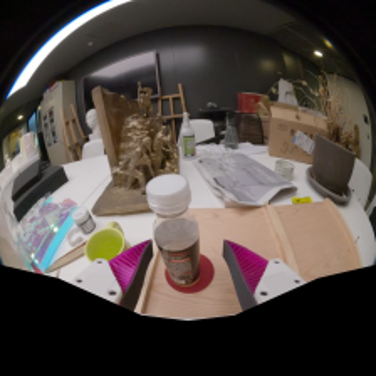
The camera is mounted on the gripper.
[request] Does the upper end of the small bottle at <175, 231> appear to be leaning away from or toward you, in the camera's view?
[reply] toward
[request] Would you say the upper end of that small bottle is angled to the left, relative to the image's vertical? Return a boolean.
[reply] true
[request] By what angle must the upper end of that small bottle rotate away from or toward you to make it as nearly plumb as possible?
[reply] turn it toward me by 5 degrees
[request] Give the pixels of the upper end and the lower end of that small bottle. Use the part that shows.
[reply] <166, 174> and <187, 286>
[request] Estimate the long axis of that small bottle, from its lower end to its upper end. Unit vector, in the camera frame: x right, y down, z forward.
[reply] [-0.08, -0.90, -0.44]
